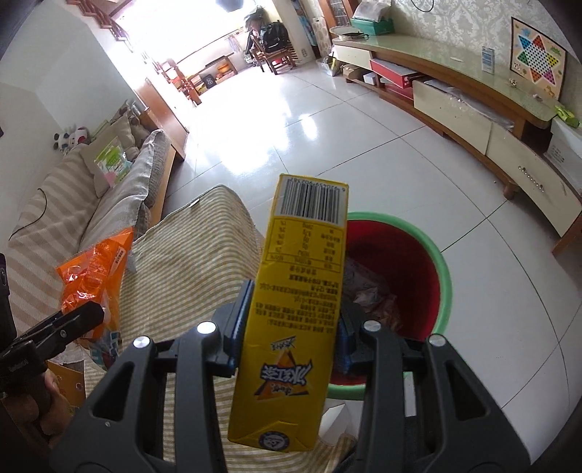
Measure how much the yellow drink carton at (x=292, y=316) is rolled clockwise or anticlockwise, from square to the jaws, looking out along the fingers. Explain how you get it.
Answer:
Ends: upper (x=310, y=177); lower (x=270, y=450)
Axis, lower to upper (right, down, forward): [0.14, -0.93, 0.35]
Fingers: [-0.01, -0.29, 0.96]
Result: 10 deg clockwise.
